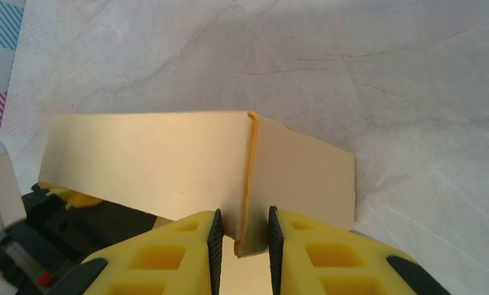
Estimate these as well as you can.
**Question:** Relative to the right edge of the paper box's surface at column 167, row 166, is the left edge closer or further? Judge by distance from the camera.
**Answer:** Further

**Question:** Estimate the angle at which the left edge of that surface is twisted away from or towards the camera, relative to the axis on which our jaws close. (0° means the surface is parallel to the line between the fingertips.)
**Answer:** 37° away from the camera

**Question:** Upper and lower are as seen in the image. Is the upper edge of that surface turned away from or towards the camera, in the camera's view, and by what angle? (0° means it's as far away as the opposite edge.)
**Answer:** 7° away from the camera

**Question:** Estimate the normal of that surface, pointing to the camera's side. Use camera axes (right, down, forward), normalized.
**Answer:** (-0.60, -0.11, -0.79)

